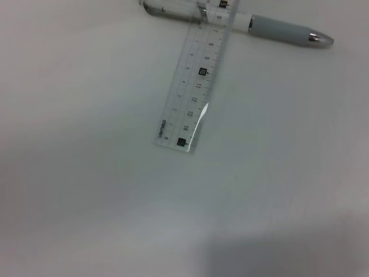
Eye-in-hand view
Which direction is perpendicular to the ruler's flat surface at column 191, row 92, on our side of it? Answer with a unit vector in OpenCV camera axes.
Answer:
[-0.13, -0.29, -0.95]
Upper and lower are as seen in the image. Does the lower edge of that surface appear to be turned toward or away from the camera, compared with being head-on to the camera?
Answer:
toward the camera
